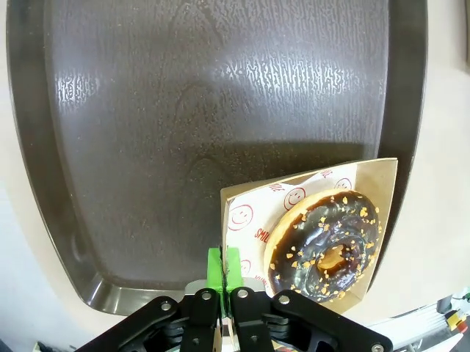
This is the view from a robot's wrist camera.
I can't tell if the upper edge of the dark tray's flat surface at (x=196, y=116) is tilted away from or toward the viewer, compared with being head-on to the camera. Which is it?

Toward

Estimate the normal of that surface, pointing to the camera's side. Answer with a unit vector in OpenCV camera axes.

x=0.05, y=0.41, z=-0.91

